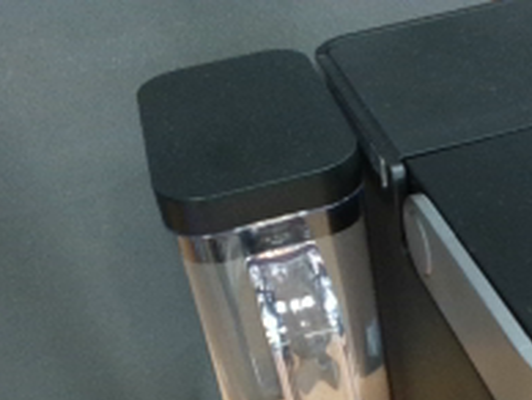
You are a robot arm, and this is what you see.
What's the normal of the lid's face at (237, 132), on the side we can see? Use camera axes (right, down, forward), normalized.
x=-0.18, y=-0.84, z=-0.51
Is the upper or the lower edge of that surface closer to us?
lower
